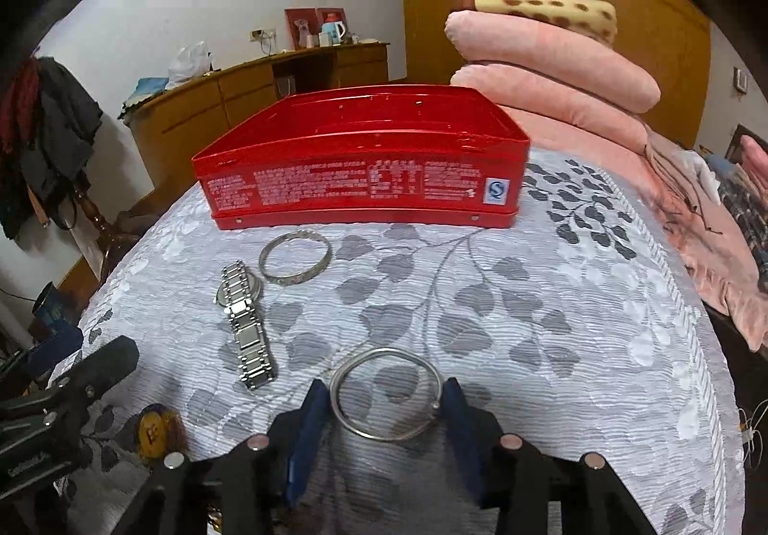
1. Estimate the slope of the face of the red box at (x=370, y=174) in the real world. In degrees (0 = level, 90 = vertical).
88°
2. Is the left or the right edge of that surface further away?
left
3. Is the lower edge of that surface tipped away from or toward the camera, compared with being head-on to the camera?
away
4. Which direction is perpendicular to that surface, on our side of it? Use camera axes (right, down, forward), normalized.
[-0.10, 0.67, -0.73]
